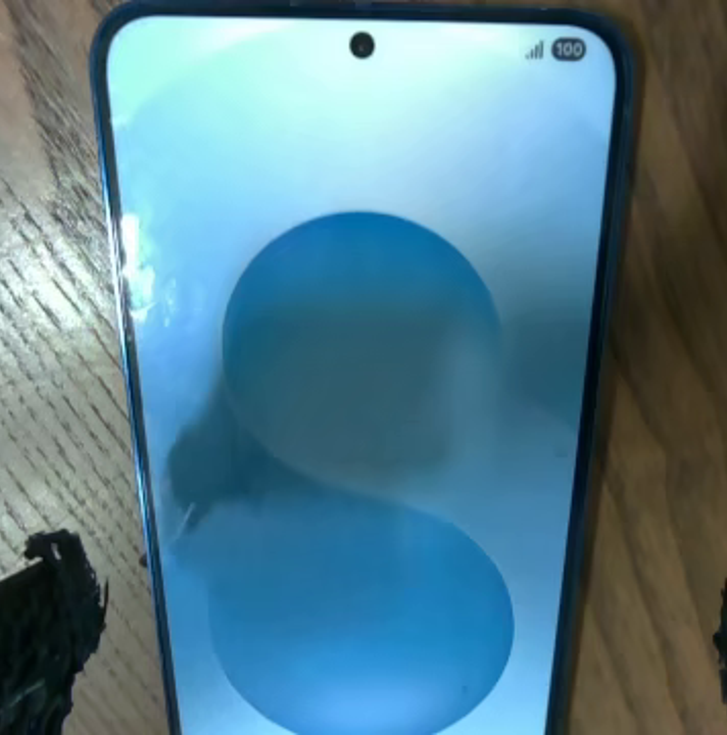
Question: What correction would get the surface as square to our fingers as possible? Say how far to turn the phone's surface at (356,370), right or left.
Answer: 0°

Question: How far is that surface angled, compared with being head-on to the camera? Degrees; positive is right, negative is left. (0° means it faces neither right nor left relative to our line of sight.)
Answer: -5

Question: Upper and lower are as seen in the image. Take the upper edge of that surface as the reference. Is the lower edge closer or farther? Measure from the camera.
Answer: farther

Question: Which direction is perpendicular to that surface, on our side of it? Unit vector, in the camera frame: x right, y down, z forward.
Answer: x=-0.07, y=0.31, z=-0.95

